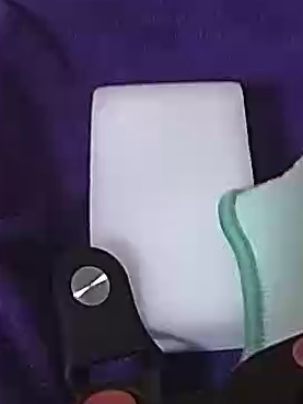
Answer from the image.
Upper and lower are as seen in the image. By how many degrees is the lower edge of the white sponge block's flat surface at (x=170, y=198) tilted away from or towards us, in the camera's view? 27 degrees towards
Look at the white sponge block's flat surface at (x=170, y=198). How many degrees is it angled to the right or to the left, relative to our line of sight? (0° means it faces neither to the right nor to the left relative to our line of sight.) 2 degrees left
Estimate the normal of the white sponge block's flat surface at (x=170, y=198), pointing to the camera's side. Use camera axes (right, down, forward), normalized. [-0.06, -0.46, -0.89]
